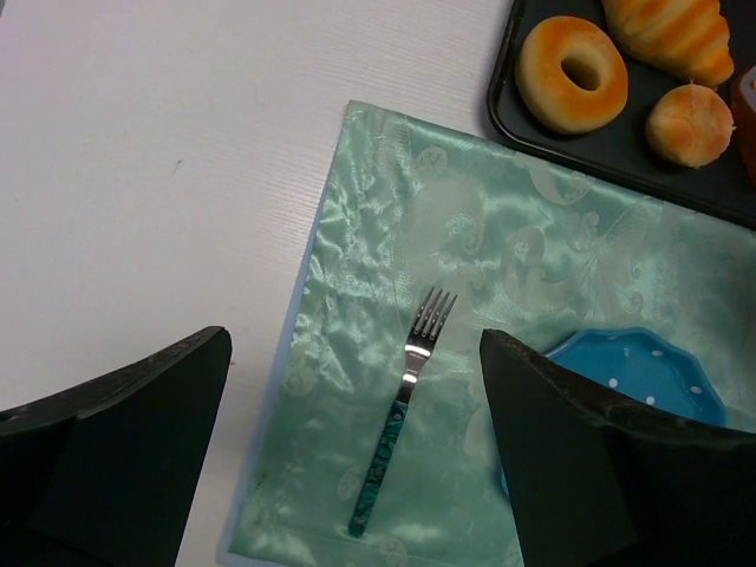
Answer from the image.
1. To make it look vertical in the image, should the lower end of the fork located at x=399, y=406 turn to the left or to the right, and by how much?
Turn it right by 19°
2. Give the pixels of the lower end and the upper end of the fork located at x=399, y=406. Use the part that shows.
x=354, y=536 and x=439, y=288
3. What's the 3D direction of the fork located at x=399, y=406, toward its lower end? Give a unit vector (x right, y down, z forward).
x=-0.33, y=0.94, z=-0.09
